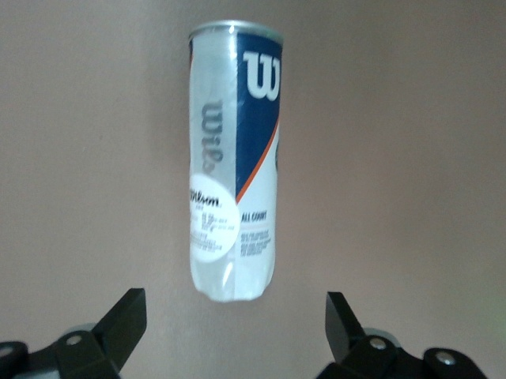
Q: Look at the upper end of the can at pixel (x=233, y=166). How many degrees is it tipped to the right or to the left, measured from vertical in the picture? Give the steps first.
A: Ends: upper (x=231, y=20); lower (x=234, y=301)
Result: 1 degree to the left
